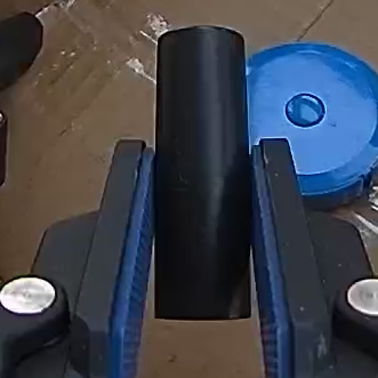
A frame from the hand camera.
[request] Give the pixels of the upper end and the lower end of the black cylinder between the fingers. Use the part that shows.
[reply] (203, 26) and (200, 319)
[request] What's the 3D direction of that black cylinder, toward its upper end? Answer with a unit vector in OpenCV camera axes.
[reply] (0.01, -1.00, 0.03)
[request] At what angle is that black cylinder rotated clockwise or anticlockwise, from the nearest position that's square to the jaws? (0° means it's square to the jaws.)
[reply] 1° clockwise
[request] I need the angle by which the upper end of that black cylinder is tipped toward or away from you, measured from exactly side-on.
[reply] 3° away from me
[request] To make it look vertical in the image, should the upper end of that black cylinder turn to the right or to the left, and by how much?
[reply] turn it 1° to the left
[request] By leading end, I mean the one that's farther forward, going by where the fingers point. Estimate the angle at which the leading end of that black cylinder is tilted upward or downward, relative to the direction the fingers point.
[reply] 56° upward
